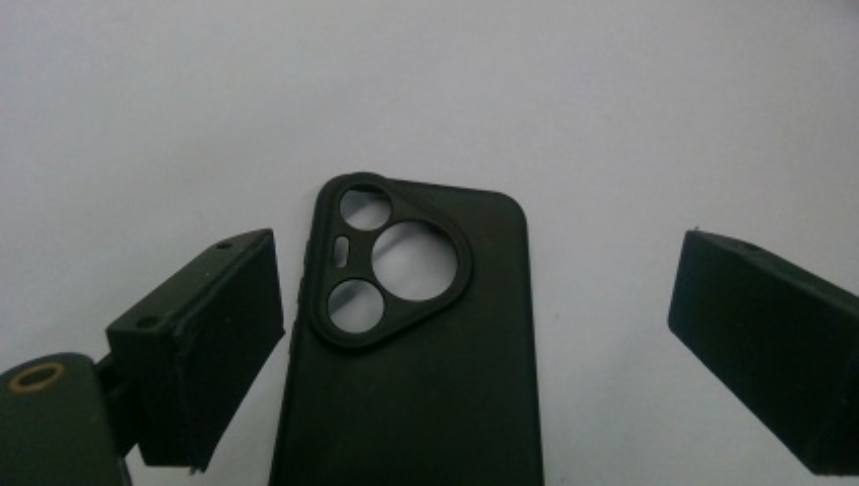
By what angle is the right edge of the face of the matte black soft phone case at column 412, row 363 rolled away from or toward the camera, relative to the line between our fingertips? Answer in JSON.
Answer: {"direction": "away", "degrees": 9}
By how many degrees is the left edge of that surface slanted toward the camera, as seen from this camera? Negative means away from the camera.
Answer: 7
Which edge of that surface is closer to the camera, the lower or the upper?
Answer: the lower edge
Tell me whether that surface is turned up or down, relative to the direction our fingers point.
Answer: up
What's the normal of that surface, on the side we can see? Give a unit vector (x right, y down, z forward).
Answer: x=0.16, y=-0.40, z=-0.90
